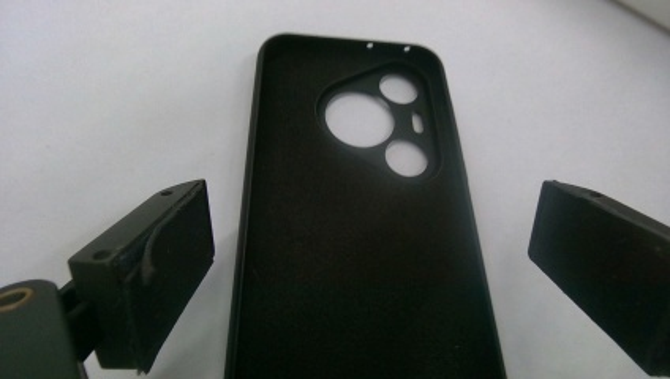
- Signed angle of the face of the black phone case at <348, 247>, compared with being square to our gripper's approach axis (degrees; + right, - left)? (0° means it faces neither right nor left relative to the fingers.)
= 10
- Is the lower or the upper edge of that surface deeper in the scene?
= the upper edge
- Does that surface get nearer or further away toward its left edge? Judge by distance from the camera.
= nearer
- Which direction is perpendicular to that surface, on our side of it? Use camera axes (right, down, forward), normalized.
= (0.13, -0.45, -0.89)
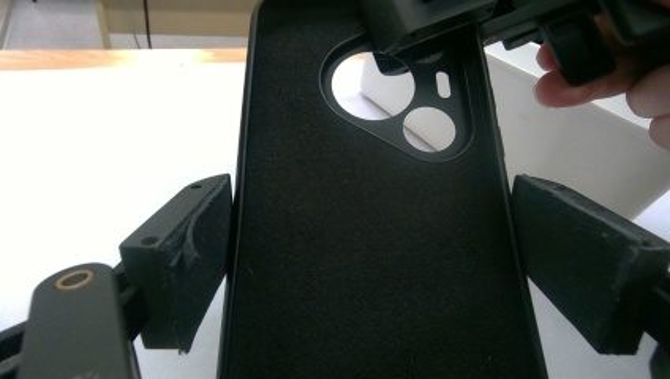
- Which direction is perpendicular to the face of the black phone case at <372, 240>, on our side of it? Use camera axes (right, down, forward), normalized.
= (-0.01, -0.22, -0.98)
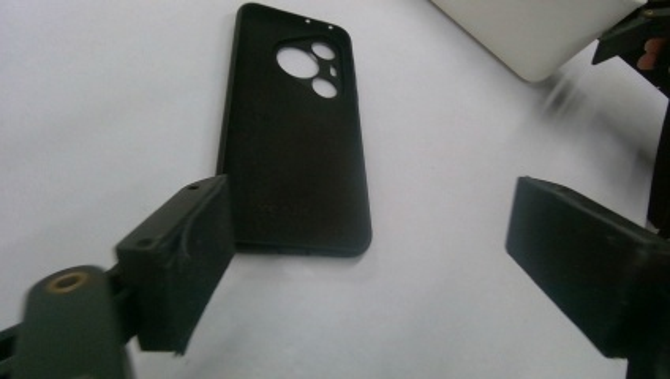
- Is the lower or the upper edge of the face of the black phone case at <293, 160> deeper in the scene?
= the upper edge
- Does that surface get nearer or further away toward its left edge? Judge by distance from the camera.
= nearer
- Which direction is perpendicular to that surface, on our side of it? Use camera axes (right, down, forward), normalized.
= (0.32, -0.49, -0.81)
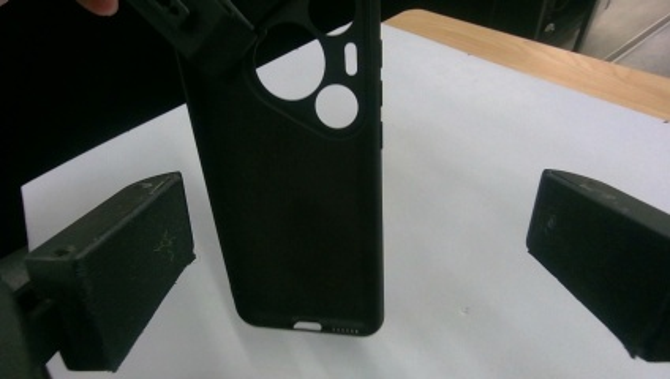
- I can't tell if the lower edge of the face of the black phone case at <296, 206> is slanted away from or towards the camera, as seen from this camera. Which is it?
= away
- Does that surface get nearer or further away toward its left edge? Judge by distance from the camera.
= further away
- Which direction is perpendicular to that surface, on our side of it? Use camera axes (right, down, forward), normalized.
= (-0.16, 0.39, -0.91)
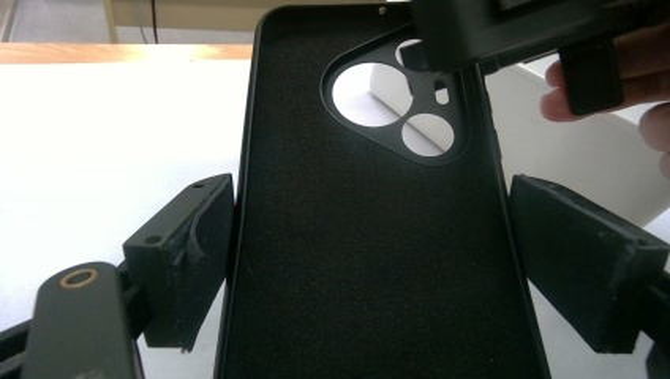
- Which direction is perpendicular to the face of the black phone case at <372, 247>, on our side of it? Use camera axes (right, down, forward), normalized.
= (-0.04, -0.38, -0.92)
